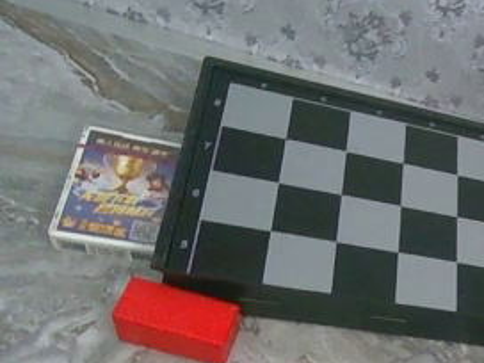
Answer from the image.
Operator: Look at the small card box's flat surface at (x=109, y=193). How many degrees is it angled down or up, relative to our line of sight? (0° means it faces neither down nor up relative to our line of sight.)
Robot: 39 deg up.
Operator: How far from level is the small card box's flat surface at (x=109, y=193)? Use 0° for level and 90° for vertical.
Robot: 2 deg.
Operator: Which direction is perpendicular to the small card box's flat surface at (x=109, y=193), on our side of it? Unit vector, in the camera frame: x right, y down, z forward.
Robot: x=-0.01, y=-0.65, z=-0.76
